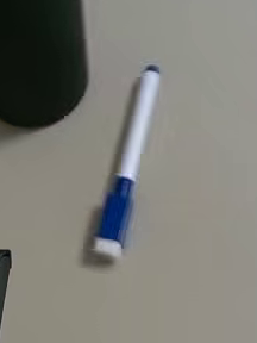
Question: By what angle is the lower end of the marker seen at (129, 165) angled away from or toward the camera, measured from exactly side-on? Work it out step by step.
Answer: Ends: lower (105, 258); upper (155, 65)
Axis, upper to lower (right, down, forward): x=-0.21, y=0.82, z=-0.52
Result: 34° toward

